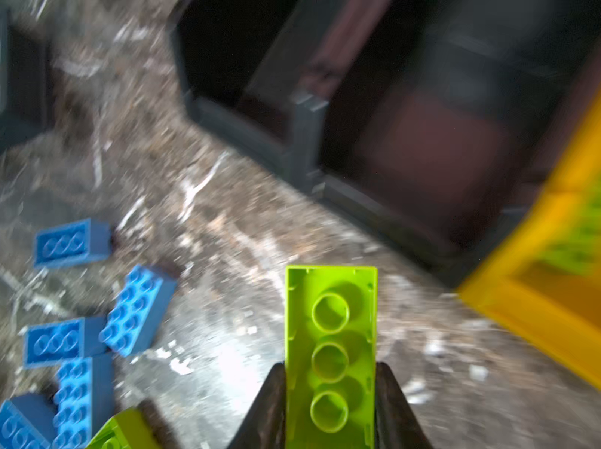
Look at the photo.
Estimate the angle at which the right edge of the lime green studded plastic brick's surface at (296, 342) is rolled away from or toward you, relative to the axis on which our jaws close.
toward me by 3 degrees
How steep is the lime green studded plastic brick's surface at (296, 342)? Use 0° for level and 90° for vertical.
10 degrees
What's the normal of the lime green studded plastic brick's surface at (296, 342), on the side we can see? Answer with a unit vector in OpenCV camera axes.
[-0.14, -0.16, -0.98]
